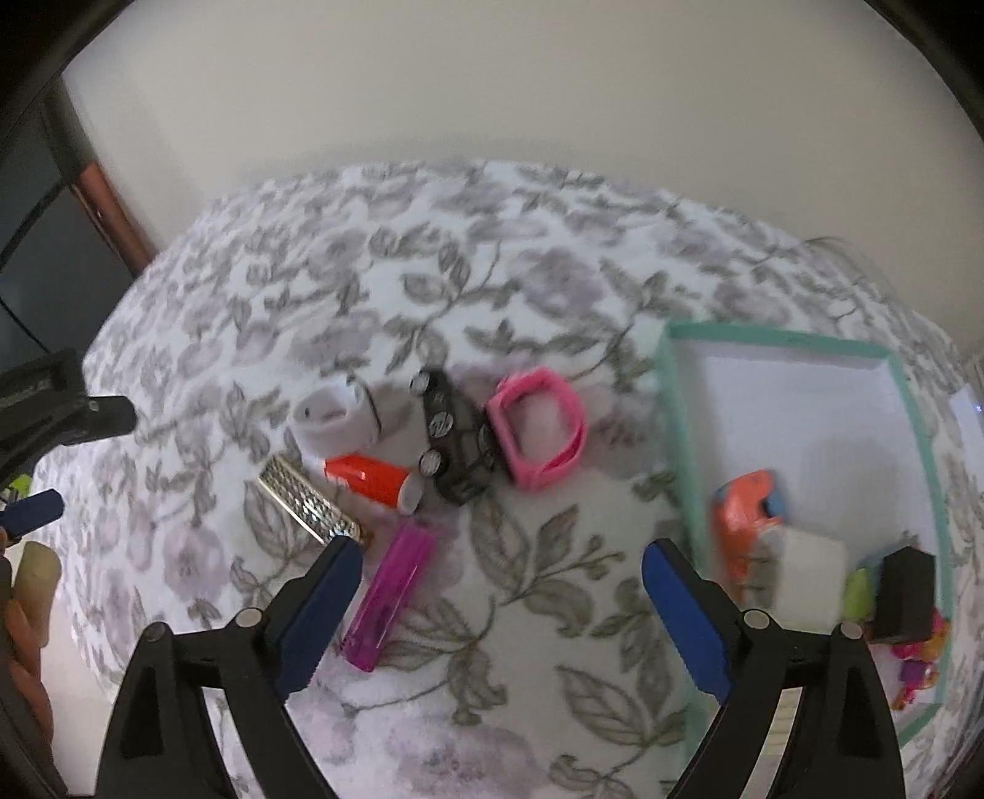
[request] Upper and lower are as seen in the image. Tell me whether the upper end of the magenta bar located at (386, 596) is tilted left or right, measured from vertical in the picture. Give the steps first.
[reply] Ends: upper (421, 525); lower (352, 665)
Result: right
